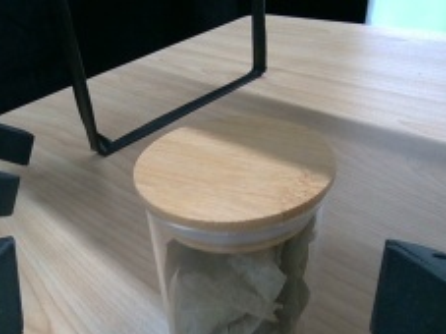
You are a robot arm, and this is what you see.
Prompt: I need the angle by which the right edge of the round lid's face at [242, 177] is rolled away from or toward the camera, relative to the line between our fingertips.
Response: toward by 9°

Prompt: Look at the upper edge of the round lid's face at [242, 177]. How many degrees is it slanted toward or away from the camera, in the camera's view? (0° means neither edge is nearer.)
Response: away by 58°

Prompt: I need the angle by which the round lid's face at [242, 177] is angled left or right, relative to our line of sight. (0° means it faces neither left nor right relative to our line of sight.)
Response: left by 4°

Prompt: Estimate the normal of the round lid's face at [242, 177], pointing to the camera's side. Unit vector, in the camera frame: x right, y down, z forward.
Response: x=-0.06, y=-0.86, z=-0.51

